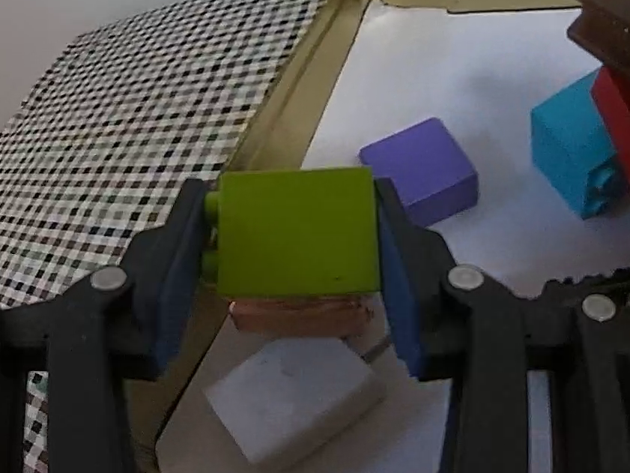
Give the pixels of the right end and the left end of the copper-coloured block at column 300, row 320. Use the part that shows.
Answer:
column 372, row 320 and column 228, row 315
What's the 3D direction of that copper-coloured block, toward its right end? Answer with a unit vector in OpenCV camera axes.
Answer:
x=1.00, y=0.01, z=-0.09
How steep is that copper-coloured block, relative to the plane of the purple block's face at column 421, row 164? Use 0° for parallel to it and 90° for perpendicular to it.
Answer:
11 deg
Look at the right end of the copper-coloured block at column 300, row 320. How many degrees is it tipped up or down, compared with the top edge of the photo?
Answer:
2 deg down
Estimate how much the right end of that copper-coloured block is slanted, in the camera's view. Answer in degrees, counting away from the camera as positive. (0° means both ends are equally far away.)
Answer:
-7
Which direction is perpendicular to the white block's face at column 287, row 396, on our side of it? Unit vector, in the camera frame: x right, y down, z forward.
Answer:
x=-0.34, y=-0.54, z=-0.77
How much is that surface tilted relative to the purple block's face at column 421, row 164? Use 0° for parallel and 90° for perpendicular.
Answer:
6 deg
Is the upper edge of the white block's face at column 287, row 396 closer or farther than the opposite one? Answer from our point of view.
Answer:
Farther
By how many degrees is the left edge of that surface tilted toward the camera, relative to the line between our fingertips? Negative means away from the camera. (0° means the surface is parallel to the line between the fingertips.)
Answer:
-23
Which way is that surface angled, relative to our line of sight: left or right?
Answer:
Left
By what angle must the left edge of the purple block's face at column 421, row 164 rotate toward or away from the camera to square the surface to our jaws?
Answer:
Turn it 18 deg toward the camera
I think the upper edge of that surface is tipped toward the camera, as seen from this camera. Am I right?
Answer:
No
